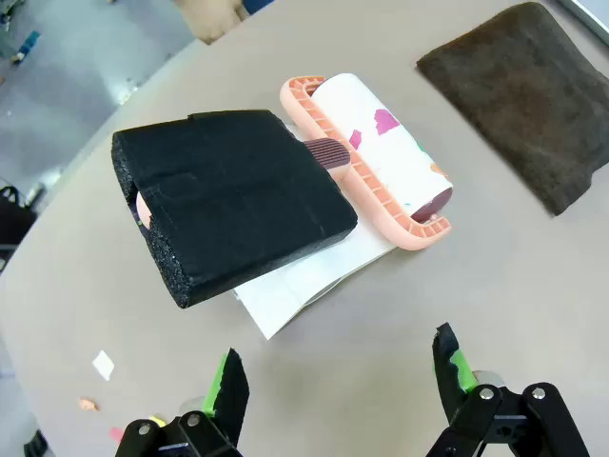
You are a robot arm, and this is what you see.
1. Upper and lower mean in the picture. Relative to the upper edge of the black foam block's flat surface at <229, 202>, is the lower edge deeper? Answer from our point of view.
no
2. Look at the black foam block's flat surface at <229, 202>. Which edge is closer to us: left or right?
left
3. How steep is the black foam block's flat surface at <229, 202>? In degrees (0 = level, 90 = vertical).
42°
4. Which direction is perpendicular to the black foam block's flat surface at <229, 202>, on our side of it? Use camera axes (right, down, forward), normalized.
[0.42, -0.53, -0.73]
